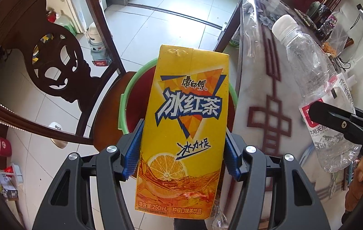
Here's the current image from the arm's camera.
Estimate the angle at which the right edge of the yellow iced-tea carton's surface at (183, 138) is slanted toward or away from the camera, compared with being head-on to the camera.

2° away.

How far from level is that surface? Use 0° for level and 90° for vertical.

10°.

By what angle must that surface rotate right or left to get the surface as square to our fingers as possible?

Turn it 1° left.

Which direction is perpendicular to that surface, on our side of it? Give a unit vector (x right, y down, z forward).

x=0.02, y=-0.10, z=-0.99

